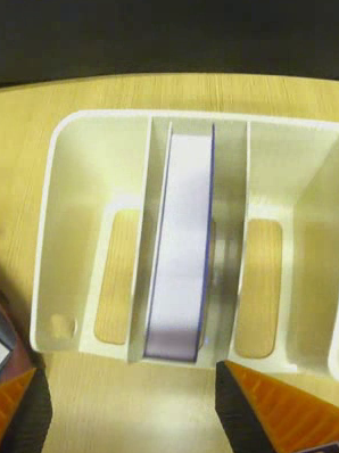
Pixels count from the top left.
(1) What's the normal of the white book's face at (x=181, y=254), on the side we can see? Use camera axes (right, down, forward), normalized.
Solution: (-0.02, -0.36, -0.93)
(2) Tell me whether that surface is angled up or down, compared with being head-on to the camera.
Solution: Up
